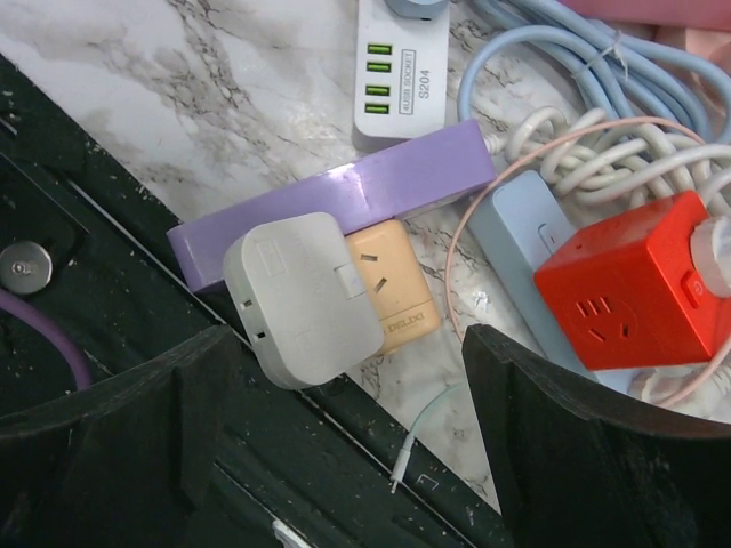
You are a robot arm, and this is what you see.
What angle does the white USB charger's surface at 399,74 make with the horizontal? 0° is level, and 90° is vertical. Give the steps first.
Normal (right, down, forward): (0.03, 0.02, -1.00)
Up: (0.04, 0.02, -1.00)
Result: 0 deg
